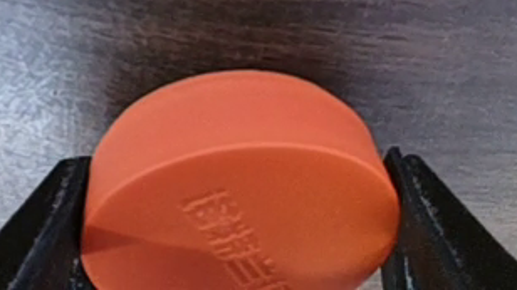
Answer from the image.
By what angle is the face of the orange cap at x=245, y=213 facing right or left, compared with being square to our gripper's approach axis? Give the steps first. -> Normal (right, down, forward): (0.13, 0.58, -0.80)
Fingers: (-0.03, -0.76, 0.64)
Result: Right by 6 deg
